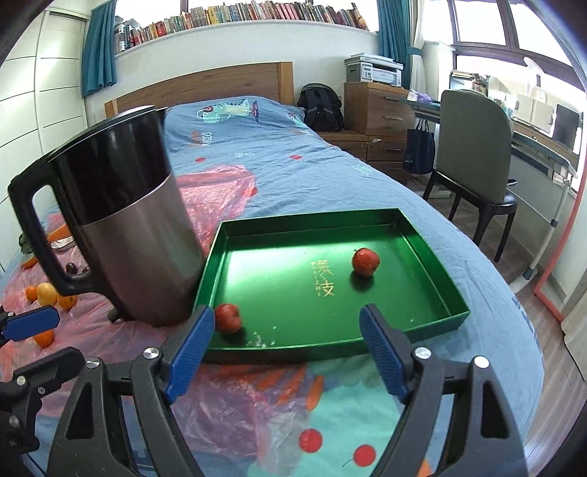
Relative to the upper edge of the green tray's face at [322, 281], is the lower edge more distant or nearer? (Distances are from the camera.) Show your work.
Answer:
Normal (right, down, forward): (-0.05, -0.80, -0.60)
Result: nearer
